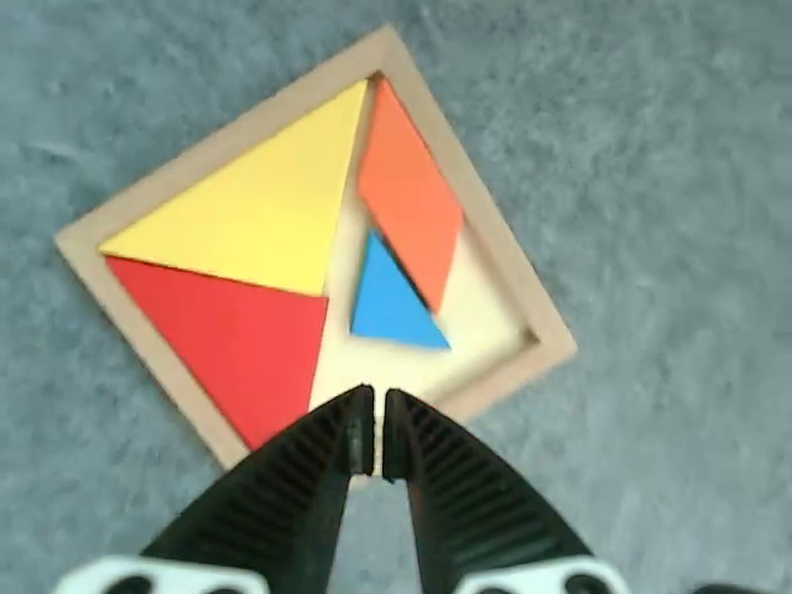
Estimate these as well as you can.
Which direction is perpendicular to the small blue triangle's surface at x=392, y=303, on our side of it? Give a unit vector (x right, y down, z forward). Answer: (0.10, 0.18, -0.98)
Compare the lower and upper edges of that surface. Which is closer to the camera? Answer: The upper edge.
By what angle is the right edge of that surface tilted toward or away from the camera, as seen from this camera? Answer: 6° away from the camera.
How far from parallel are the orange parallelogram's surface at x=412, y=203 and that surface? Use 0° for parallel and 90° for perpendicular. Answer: 3°.
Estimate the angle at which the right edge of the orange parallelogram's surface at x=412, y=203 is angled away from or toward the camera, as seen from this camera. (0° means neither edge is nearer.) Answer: 6° away from the camera.
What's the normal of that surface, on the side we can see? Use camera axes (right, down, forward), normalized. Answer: (0.08, 0.13, -0.99)
